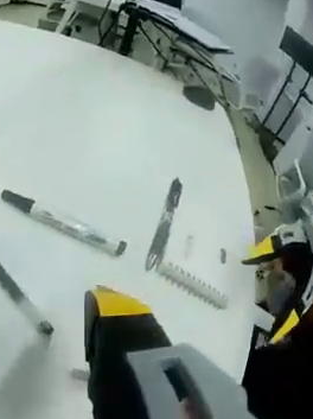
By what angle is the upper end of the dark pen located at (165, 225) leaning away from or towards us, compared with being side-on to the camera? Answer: 45 degrees away
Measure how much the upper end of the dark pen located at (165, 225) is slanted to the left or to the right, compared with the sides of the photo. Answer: 17 degrees right
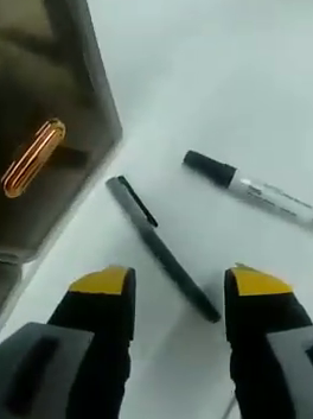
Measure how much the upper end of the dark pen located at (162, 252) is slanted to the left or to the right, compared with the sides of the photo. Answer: 35 degrees left
